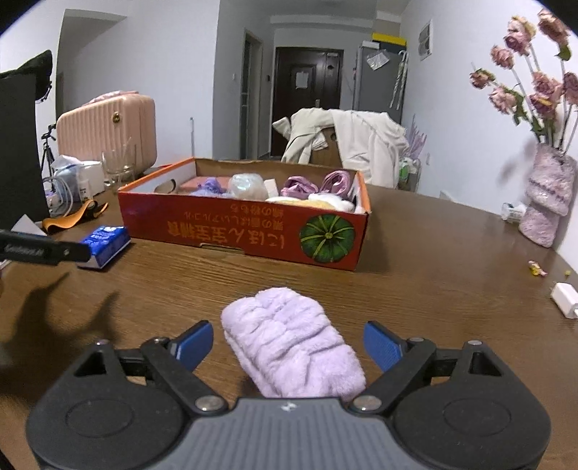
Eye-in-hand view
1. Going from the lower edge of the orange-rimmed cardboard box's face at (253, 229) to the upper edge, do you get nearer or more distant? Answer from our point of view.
Nearer
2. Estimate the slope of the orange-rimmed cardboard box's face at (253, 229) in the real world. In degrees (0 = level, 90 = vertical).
87 degrees
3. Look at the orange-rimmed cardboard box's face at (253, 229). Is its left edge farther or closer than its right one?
Farther
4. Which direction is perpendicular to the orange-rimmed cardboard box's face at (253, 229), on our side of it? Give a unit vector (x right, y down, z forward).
[-0.20, 0.47, -0.86]
